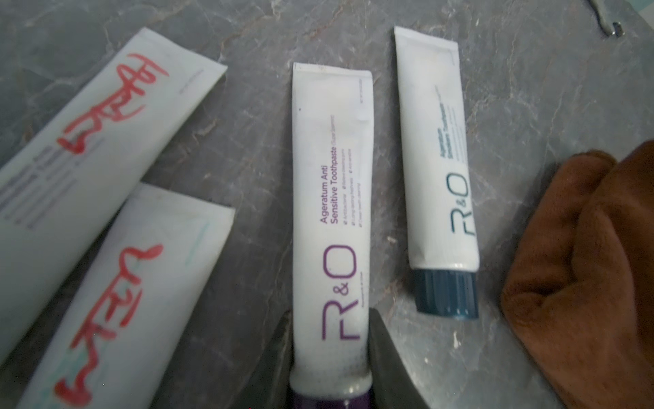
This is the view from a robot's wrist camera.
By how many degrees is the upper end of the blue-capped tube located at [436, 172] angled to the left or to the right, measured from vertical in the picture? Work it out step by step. Ends: upper [423, 15]; lower [447, 318]
Result: Left by 4 degrees
